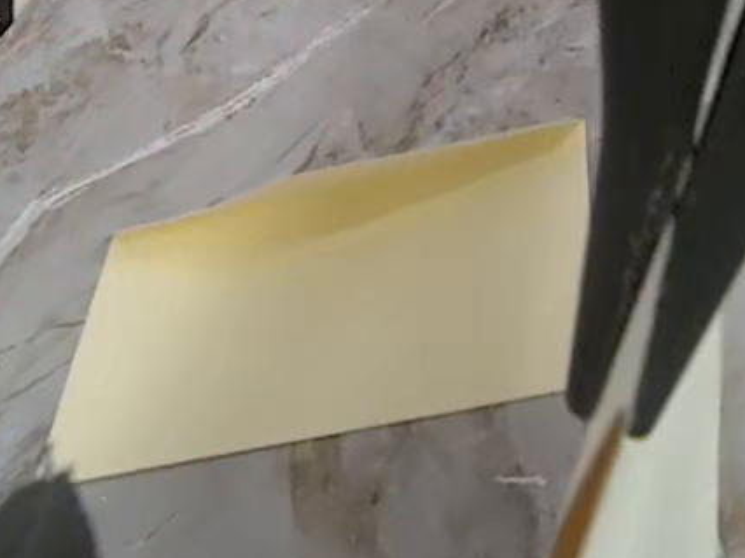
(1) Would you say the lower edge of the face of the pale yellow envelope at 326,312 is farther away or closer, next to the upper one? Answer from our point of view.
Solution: closer
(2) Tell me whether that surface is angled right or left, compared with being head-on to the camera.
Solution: left
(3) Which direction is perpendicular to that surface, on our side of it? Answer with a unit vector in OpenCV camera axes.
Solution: (-0.39, -0.56, -0.73)
